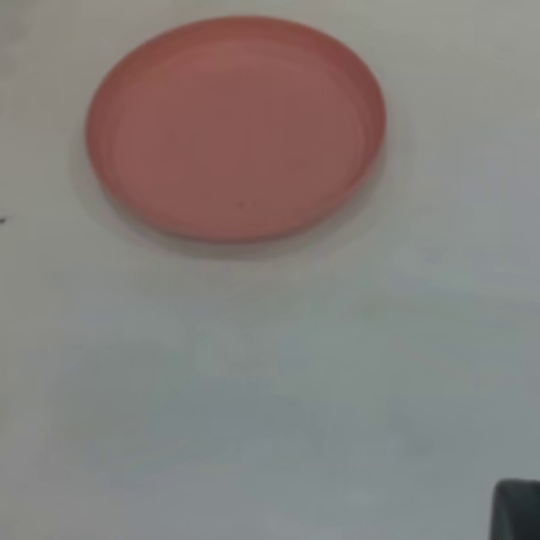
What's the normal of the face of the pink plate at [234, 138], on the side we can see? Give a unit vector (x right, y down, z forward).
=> [-0.06, -0.56, -0.83]
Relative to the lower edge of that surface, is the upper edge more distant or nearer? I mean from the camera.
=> More distant.
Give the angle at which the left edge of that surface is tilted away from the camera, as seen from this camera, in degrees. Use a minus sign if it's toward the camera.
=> 7
